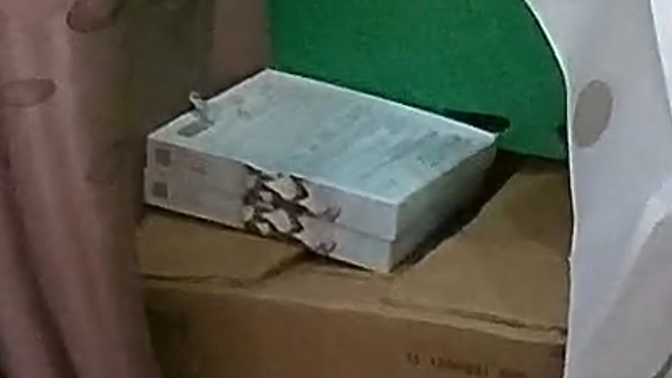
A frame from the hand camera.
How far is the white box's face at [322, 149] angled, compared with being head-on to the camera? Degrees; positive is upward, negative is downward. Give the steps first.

Normal (right, down, forward): (0.05, -0.86, -0.51)
Result: 61

